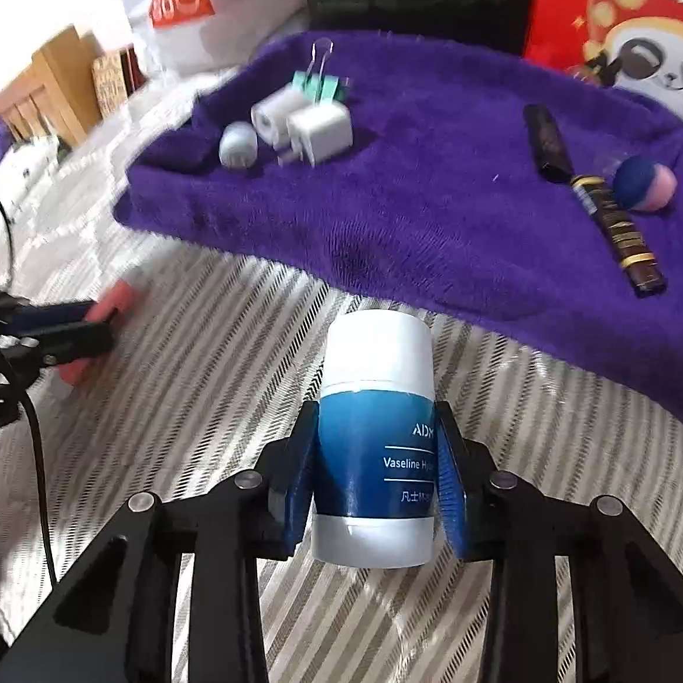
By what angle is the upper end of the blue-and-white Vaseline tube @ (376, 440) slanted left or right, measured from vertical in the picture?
Right by 1°.
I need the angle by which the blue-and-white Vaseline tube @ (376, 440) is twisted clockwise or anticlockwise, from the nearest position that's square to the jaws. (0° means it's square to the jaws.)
Clockwise by 1°.
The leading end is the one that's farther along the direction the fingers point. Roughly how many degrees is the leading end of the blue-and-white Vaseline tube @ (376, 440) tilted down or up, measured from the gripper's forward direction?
Up by 50°.
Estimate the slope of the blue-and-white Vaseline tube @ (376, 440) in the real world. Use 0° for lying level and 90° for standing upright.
1°.
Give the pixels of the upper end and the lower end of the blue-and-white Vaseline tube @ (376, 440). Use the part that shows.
(377, 309) and (374, 568)
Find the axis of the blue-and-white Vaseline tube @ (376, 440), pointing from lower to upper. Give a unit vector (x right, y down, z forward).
(0.05, -0.93, 0.36)
